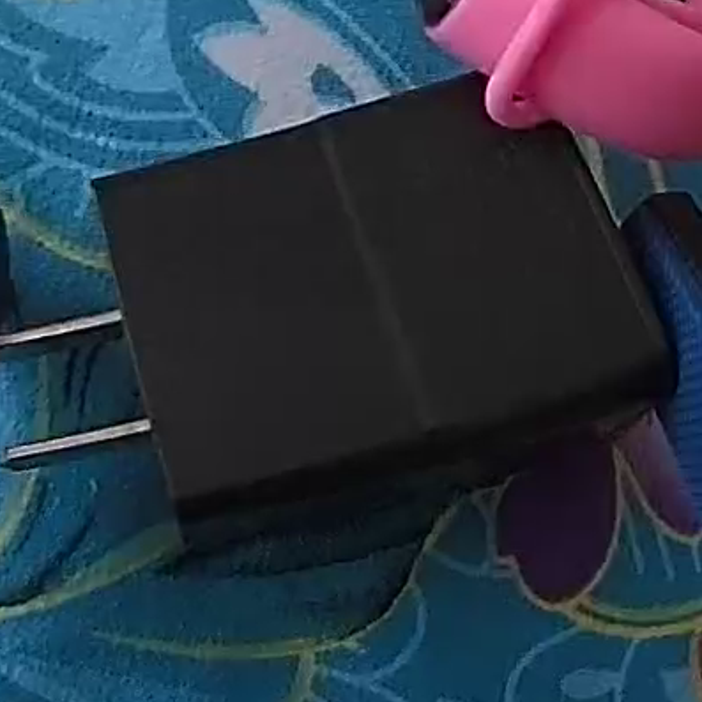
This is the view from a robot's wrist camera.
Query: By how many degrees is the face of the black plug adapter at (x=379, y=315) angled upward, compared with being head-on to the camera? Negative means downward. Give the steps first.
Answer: Normal (right, down, forward): x=-0.02, y=-0.23, z=-0.97
Result: 15
